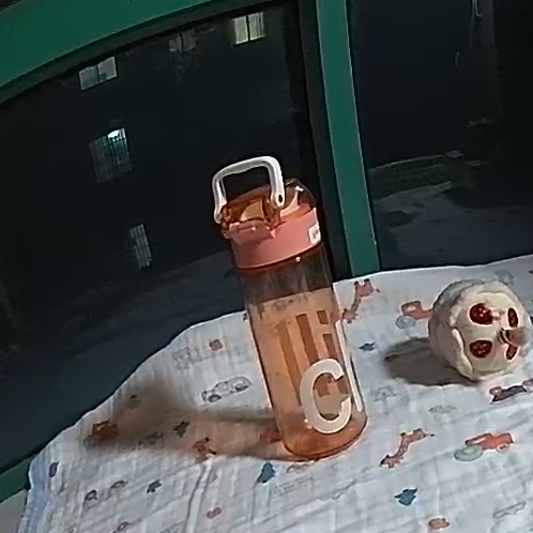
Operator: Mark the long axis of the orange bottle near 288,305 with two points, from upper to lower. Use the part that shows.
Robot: 252,157 and 333,453
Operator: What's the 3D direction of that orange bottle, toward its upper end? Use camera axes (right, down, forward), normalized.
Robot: (-0.30, -0.94, -0.19)
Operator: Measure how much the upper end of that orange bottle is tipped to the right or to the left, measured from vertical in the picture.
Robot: left by 15 degrees
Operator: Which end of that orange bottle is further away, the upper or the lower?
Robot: lower
